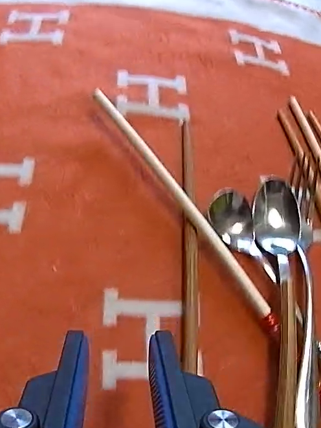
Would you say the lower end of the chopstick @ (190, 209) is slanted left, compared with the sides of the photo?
nope
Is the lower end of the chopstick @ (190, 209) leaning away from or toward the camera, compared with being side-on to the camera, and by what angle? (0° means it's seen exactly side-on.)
16 degrees toward
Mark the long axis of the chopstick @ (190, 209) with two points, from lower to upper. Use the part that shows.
(279, 333) and (94, 91)
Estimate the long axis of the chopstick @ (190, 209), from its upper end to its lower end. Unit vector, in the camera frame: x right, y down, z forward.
[0.57, 0.77, -0.27]
